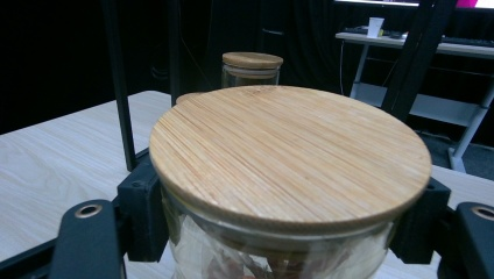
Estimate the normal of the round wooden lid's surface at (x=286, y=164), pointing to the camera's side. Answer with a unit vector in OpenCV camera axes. (0.03, -0.85, -0.53)
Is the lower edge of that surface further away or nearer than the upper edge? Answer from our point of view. nearer
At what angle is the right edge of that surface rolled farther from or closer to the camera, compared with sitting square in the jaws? farther by 1°
